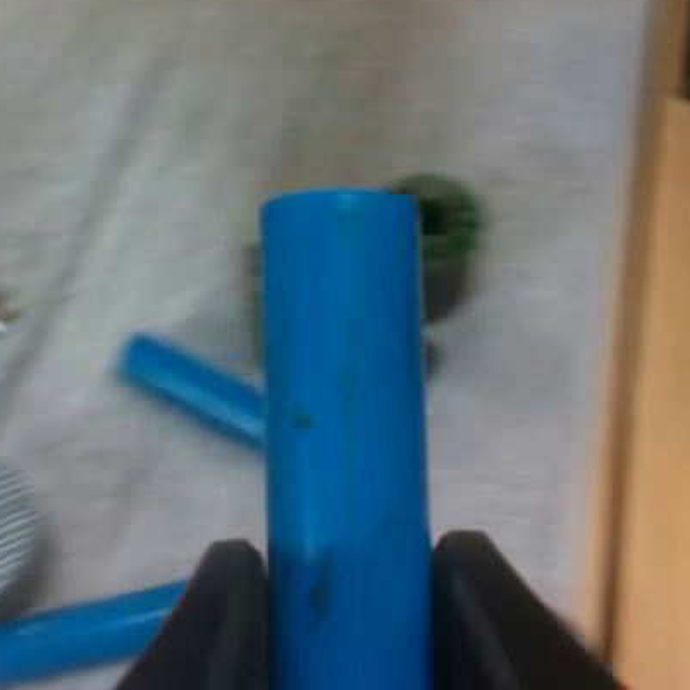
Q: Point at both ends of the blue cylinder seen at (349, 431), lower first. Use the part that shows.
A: (358, 689) and (341, 191)
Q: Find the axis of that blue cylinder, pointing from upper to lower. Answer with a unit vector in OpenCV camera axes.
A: x=0.03, y=1.00, z=-0.06
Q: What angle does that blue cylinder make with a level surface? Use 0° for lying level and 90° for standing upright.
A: 27 degrees
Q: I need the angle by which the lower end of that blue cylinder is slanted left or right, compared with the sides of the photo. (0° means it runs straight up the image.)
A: 2 degrees right
